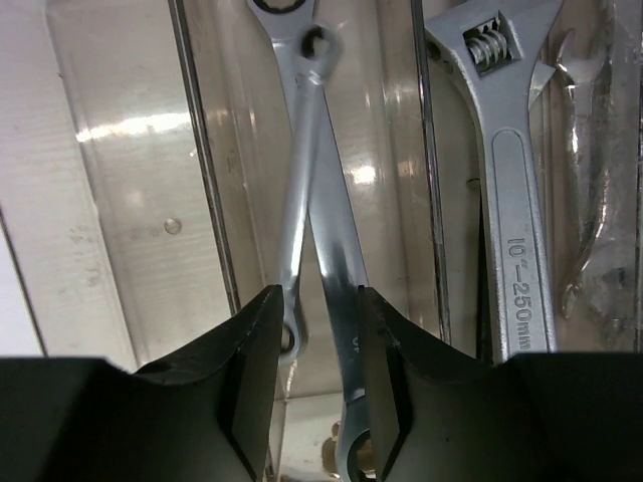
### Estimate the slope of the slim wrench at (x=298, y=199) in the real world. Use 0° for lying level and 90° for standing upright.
12 deg

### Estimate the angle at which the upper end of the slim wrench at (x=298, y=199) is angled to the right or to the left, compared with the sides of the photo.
5 deg right

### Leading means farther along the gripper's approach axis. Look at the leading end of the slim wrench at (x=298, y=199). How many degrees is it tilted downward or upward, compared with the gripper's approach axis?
41 deg up

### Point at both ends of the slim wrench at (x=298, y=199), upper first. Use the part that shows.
(x=315, y=24) and (x=284, y=363)

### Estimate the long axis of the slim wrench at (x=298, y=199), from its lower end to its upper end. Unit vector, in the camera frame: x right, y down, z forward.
x=0.09, y=-1.00, z=0.00

